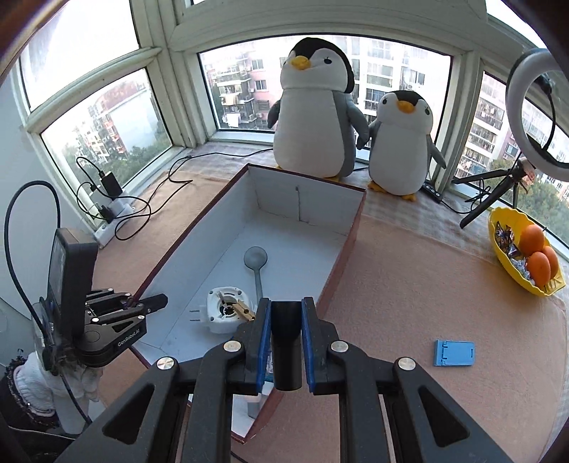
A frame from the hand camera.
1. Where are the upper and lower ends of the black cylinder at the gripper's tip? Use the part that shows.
(285,300) and (288,390)
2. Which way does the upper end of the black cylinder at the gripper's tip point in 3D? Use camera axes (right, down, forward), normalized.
[-0.04, -0.98, 0.19]
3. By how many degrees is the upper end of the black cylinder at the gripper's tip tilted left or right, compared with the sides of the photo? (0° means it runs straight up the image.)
Left by 2 degrees
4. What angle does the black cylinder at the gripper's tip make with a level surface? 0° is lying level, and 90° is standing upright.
30 degrees
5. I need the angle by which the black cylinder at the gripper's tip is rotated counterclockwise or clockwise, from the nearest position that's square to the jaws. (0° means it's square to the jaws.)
Counterclockwise by 2 degrees
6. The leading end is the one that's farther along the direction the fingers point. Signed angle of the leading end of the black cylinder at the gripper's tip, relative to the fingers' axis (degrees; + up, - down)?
69
